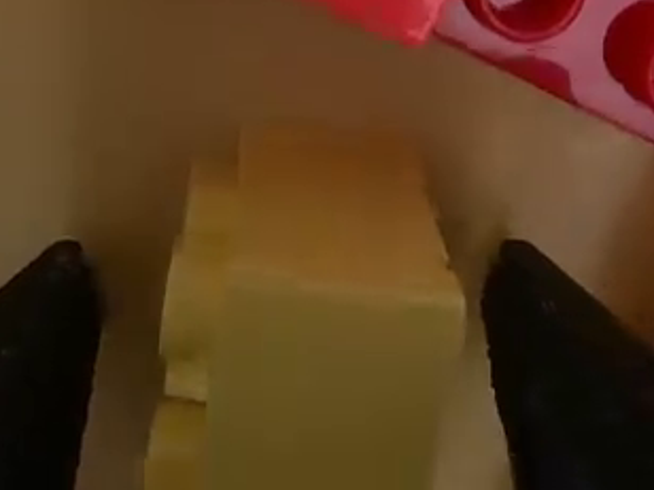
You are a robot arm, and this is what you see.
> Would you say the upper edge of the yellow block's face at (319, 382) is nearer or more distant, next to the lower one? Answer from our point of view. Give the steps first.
Normal (right, down, forward): (-0.04, 0.46, -0.89)
Result: nearer
